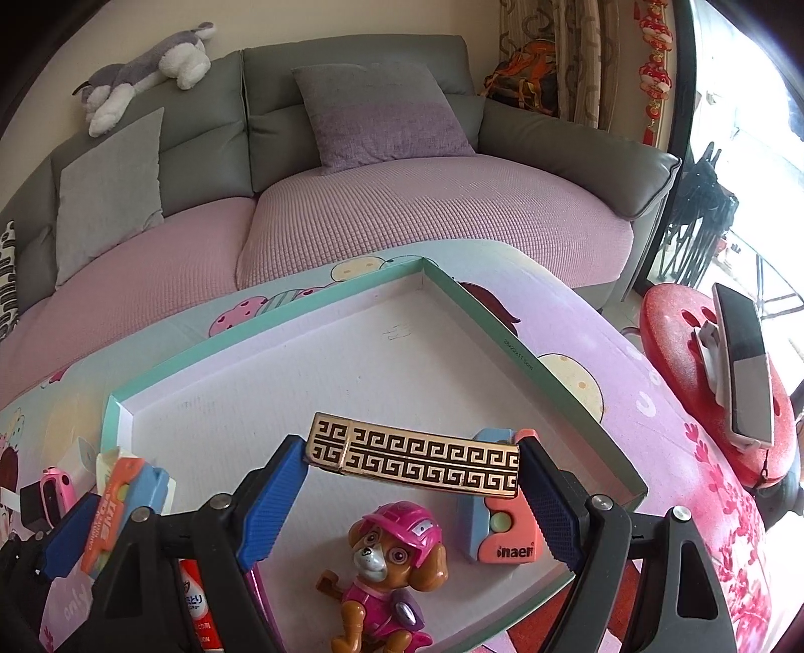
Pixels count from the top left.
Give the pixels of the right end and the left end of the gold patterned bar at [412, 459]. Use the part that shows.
[519, 475] and [308, 435]
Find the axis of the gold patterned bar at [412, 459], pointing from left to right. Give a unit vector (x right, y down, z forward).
[0.98, 0.15, -0.15]
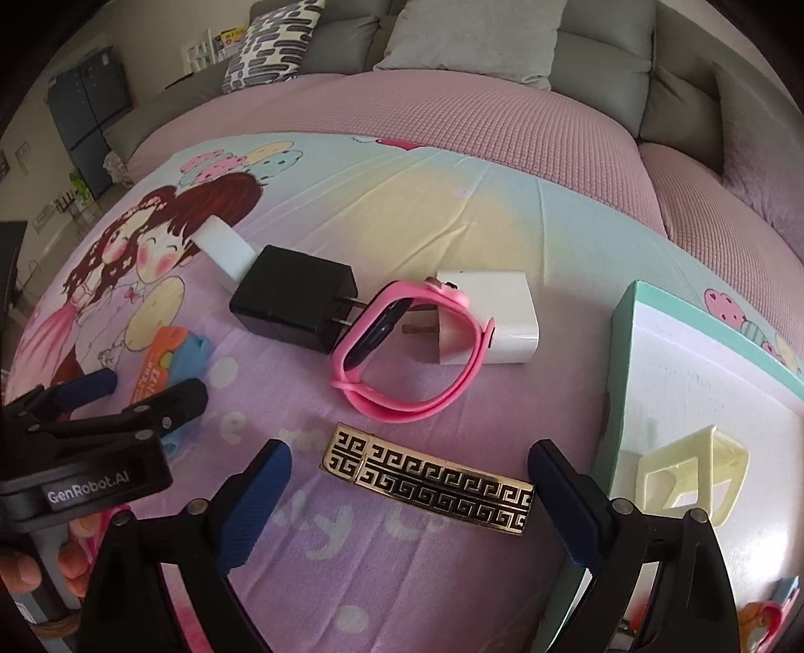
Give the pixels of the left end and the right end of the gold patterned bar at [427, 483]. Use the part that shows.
[329, 442] and [529, 514]
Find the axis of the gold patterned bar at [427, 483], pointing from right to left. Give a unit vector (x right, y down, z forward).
[-0.92, -0.28, 0.27]
